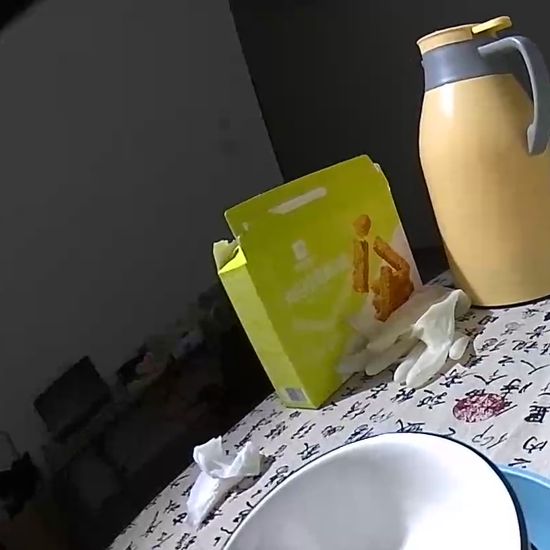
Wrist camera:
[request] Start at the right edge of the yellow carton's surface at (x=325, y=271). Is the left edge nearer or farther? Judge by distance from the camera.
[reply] Nearer.
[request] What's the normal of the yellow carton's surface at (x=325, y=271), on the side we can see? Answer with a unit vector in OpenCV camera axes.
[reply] x=0.58, y=-0.20, z=-0.79
